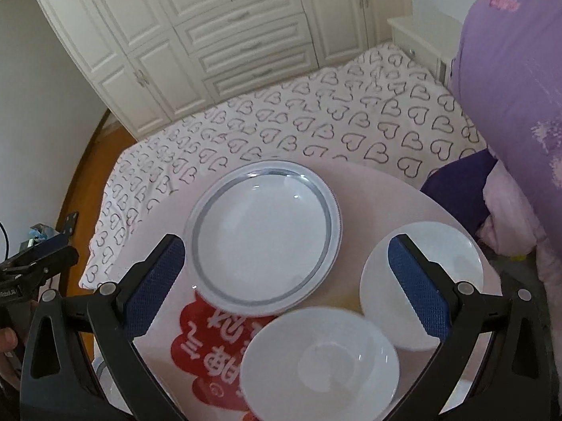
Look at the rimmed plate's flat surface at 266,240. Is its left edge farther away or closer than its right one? farther away
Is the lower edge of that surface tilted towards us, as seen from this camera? yes
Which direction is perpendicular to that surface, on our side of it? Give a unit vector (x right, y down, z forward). (-0.29, -0.43, -0.85)
